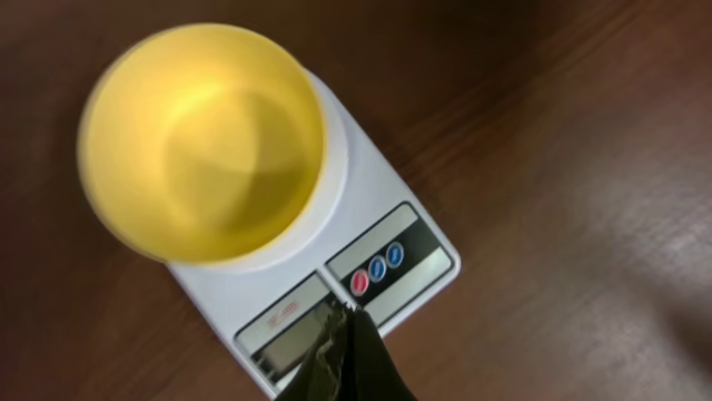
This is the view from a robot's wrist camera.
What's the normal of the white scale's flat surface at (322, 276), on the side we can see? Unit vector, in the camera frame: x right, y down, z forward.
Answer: x=0.06, y=-0.03, z=-1.00
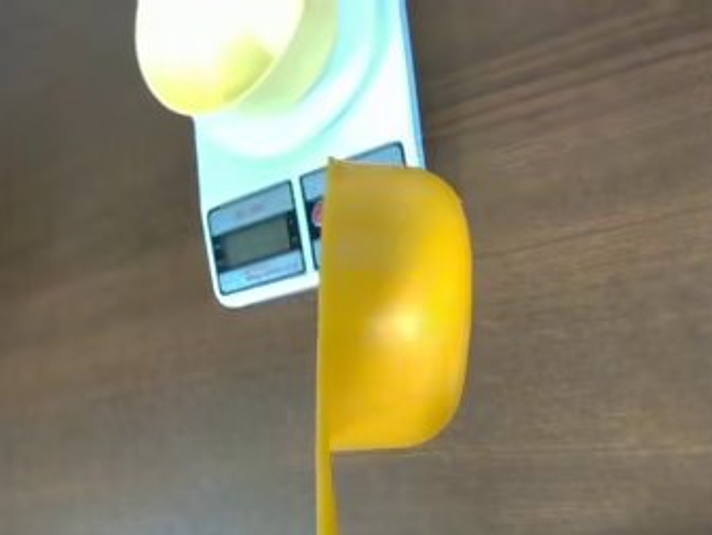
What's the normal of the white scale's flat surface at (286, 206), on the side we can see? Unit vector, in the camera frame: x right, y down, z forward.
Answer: x=-0.51, y=-0.06, z=-0.86
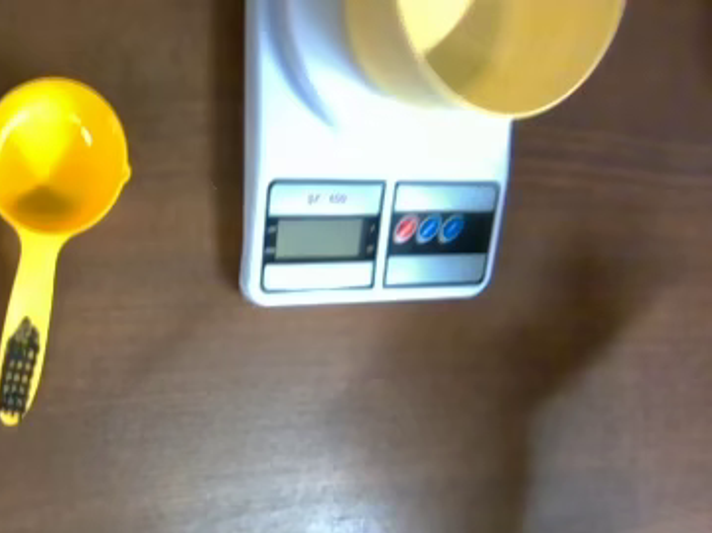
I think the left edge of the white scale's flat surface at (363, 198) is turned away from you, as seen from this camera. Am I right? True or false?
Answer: False
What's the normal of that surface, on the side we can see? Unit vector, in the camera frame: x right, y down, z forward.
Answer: x=0.60, y=0.11, z=-0.79
